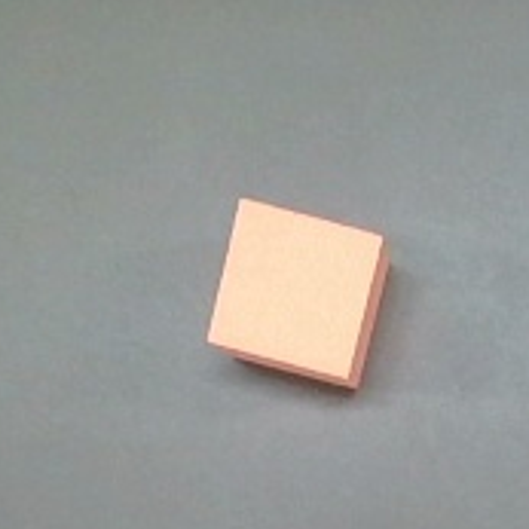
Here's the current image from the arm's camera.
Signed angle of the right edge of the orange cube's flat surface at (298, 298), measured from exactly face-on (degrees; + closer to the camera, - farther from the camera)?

6

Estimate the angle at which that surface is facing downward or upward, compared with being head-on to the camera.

up by 9°

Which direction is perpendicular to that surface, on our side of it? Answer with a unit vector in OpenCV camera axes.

(-0.14, -0.18, -0.97)

